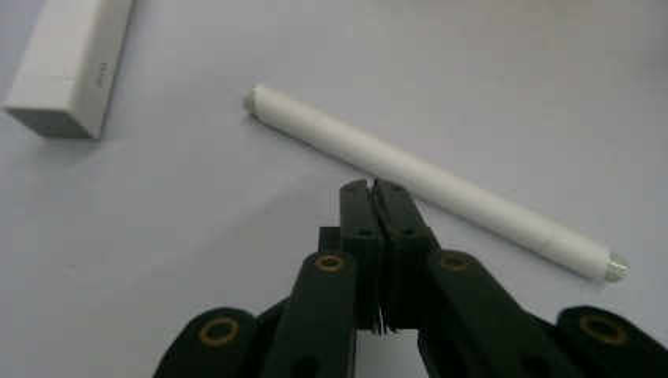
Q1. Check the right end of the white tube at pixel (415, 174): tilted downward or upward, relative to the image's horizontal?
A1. Downward

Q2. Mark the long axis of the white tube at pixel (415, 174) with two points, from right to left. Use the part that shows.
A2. (624, 275) and (247, 93)

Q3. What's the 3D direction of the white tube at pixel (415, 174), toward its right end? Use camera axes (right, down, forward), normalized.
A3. [0.90, 0.44, -0.06]

